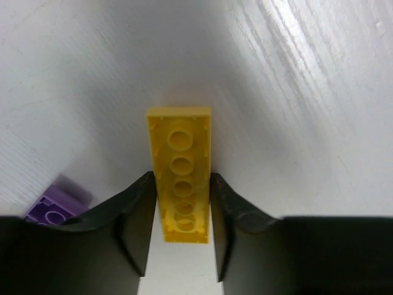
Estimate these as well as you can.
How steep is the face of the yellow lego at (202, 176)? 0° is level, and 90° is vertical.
2°

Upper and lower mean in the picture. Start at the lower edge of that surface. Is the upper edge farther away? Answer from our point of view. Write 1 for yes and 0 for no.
0

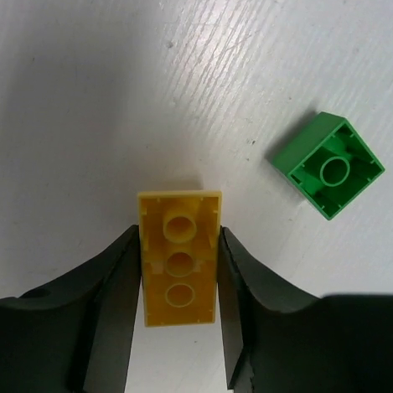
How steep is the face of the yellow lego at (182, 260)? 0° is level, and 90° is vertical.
9°

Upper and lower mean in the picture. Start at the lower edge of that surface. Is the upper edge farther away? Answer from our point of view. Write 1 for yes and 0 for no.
0

